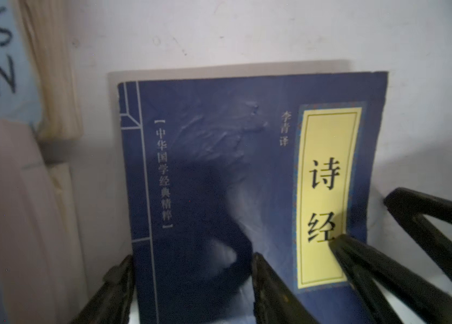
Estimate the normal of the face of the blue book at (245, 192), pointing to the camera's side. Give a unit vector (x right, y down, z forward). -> (0.32, 0.13, -0.94)
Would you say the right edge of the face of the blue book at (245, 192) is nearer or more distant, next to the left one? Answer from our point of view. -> More distant
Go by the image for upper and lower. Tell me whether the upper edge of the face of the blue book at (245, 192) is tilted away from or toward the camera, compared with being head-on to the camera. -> Toward
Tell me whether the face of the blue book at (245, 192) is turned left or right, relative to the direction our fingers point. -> Right
